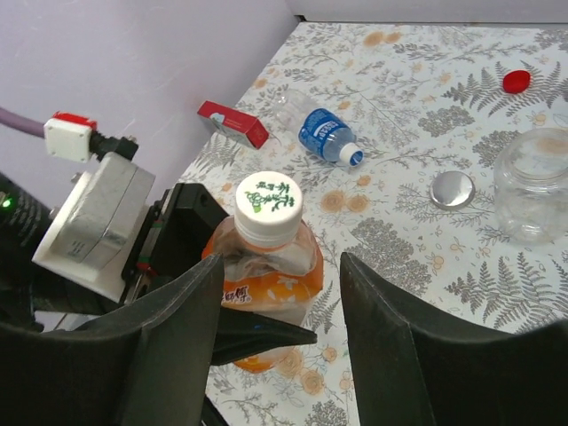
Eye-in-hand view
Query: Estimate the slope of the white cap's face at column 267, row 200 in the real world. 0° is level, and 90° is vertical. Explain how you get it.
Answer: Normal (right, down, forward): (0.04, -0.53, -0.85)
Up: (-0.48, -0.46, -0.75)
Result: 31°.
